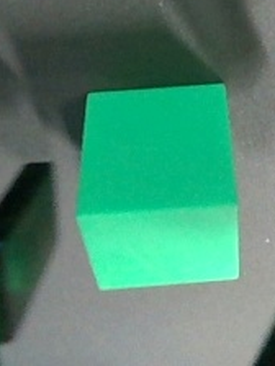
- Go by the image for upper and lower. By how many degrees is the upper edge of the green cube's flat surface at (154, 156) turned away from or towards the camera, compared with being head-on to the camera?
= Away by 31°
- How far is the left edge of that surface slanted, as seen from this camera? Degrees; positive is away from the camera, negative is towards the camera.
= 7
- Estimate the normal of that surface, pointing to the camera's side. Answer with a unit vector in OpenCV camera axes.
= x=-0.12, y=-0.48, z=-0.87
